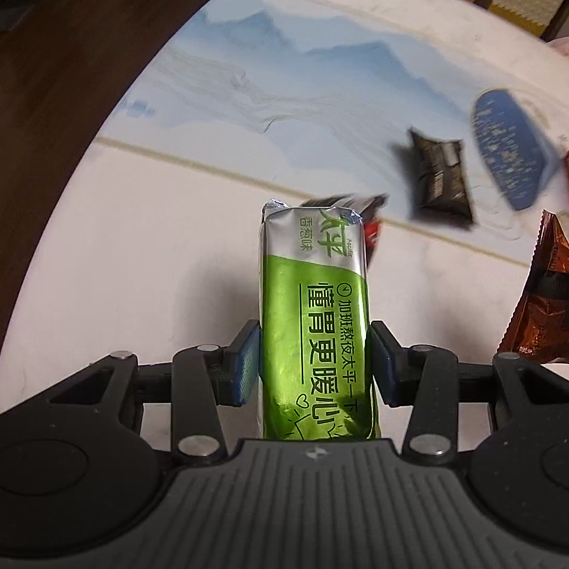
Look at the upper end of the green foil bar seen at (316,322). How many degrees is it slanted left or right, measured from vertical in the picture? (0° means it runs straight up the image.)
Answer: 3° left.
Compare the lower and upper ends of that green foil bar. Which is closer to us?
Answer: Lower.
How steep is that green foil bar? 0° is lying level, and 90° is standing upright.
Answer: 1°.
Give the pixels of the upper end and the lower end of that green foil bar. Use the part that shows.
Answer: (310,200) and (321,442)
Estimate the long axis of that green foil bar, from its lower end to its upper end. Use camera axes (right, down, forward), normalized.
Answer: (-0.01, -0.94, 0.34)
